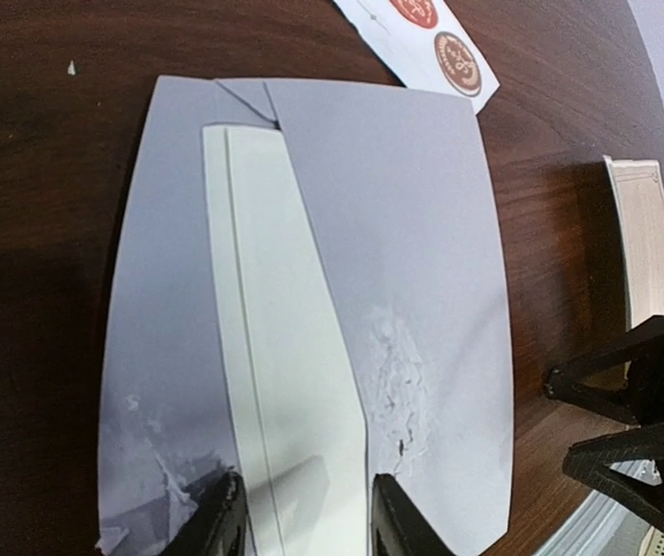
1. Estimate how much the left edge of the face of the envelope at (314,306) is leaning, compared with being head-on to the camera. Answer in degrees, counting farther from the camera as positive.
-28
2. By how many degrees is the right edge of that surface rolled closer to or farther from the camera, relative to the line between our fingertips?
farther from the camera by 27°
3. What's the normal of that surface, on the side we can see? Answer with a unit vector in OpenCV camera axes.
[0.51, -0.02, -0.86]
